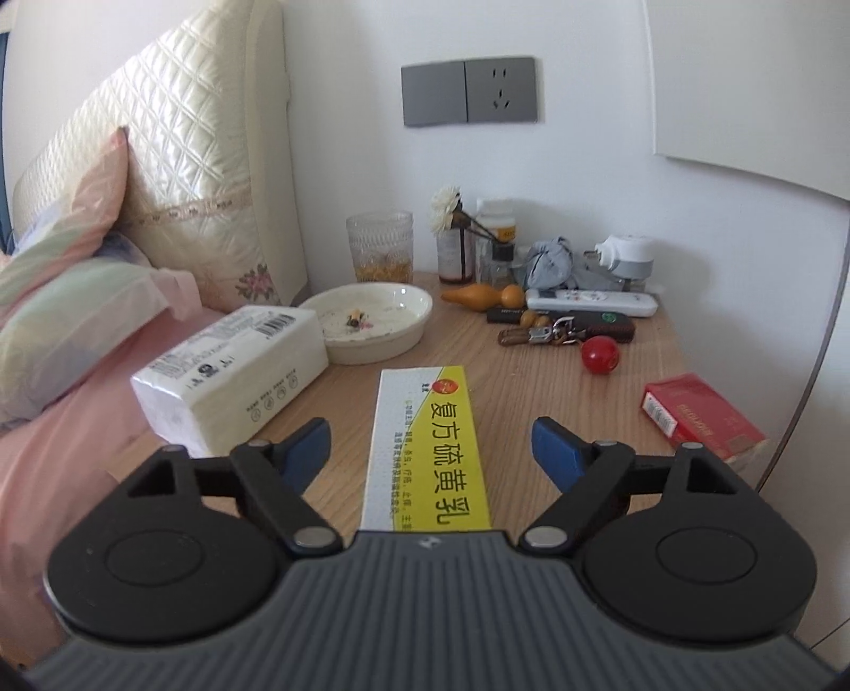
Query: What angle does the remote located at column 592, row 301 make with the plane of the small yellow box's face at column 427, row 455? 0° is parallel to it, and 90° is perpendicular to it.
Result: 1 degree.
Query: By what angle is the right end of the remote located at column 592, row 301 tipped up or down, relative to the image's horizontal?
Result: 3 degrees down.
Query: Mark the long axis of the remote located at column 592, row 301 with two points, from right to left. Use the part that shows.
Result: column 657, row 305 and column 526, row 298
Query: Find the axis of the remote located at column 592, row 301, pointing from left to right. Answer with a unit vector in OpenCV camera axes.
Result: x=0.98, y=0.05, z=-0.17
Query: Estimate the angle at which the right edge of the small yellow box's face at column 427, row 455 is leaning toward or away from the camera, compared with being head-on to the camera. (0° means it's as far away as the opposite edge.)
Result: 5 degrees toward the camera.
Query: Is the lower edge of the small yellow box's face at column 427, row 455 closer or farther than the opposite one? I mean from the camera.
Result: Closer.
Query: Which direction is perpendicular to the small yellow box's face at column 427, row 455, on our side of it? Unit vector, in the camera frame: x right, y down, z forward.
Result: x=-0.06, y=-0.87, z=-0.49
